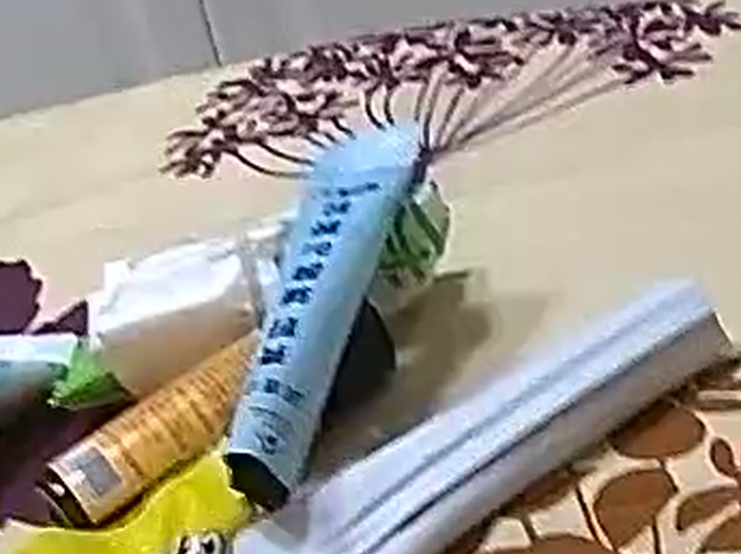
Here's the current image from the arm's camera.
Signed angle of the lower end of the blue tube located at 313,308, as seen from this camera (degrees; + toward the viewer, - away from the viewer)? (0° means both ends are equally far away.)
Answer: 44
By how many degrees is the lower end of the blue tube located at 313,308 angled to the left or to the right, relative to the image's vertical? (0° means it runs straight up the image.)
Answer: 19° to the left.
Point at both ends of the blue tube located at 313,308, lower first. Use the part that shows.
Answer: 249,505 and 386,115
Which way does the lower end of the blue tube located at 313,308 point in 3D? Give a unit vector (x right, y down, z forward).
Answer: [-0.22, 0.67, -0.71]
